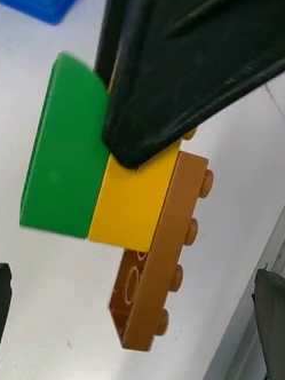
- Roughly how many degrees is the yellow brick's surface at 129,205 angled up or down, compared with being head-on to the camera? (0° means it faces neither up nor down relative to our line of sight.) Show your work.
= Normal (right, down, forward): [0.22, 0.22, -0.95]
Result: 15° down
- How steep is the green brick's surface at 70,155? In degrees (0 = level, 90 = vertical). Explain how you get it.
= Normal (right, down, forward): [0.26, 0.18, -0.95]
Up: [0.00, -0.42, -0.91]
Result: 38°
